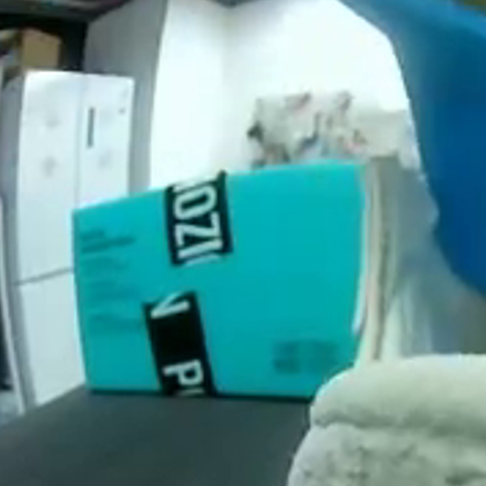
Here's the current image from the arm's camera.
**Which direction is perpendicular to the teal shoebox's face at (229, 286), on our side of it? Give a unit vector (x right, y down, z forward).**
(-0.57, 0.07, -0.82)

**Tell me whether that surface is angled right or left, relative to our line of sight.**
Left

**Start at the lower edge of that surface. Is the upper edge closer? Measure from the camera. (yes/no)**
Yes

